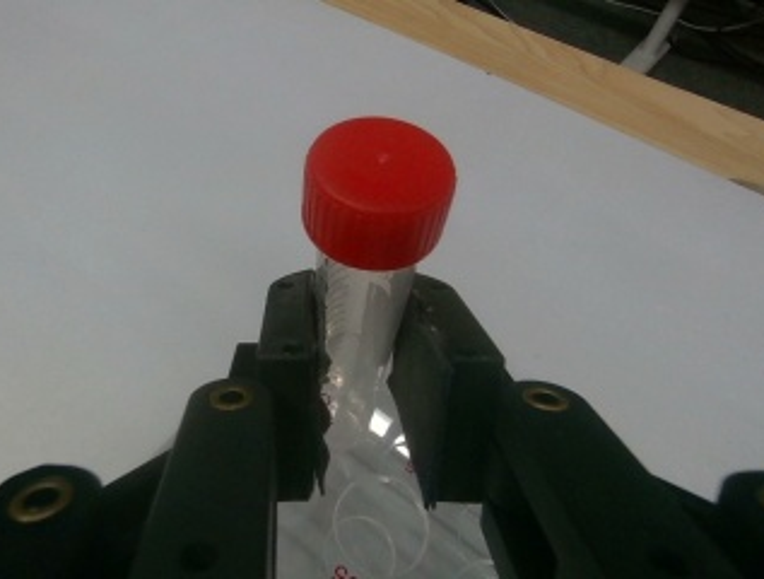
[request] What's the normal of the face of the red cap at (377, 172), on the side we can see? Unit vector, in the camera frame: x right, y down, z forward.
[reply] (0.12, -0.55, -0.83)
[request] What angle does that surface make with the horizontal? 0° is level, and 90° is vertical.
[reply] 1 degree
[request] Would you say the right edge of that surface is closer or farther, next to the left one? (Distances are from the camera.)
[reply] Farther
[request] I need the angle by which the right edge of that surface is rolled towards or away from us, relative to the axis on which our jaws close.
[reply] Towards us by 1 degree
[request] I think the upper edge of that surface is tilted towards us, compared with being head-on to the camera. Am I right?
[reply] No
